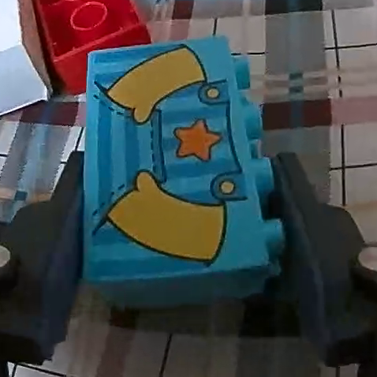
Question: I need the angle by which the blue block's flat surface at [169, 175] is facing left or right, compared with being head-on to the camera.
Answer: left by 7°

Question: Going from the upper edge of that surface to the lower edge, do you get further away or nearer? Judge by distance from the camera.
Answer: nearer

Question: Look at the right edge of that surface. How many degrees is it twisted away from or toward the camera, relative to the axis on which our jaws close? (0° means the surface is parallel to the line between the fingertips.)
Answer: toward by 5°

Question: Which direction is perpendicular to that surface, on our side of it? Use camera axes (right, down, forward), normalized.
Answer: (-0.07, -0.43, -0.90)

